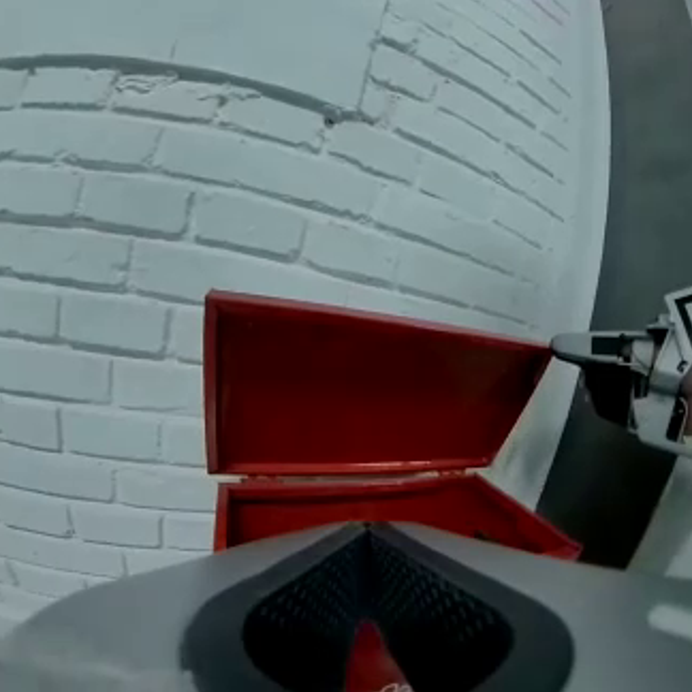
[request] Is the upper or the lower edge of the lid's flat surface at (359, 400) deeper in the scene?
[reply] the lower edge
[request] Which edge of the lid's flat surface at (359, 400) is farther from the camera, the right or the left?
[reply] the right edge
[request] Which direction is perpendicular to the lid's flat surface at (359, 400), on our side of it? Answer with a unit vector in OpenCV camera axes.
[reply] [0.24, 0.44, -0.86]
